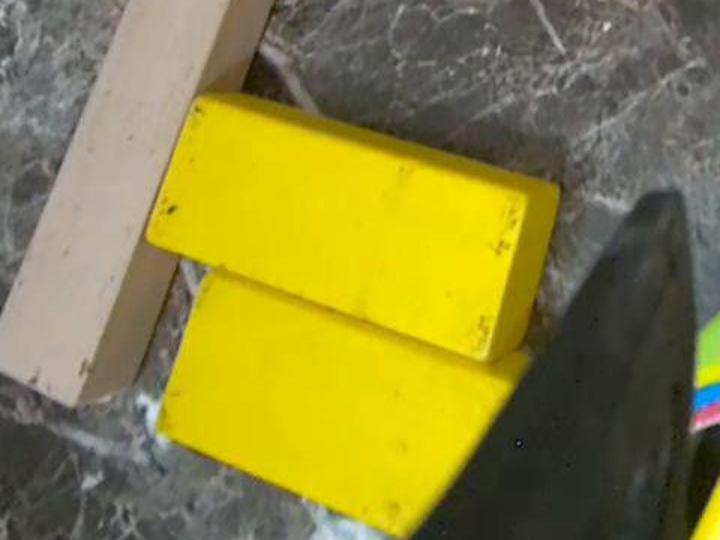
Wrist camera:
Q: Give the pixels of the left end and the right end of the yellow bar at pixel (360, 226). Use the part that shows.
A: (168, 149) and (537, 298)
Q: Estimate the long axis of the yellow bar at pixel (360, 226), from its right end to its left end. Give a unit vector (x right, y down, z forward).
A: (-0.76, -0.36, 0.54)
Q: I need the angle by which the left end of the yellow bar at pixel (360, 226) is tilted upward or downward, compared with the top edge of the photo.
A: up by 22 deg
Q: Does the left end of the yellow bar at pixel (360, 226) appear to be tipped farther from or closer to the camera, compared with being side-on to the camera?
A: farther
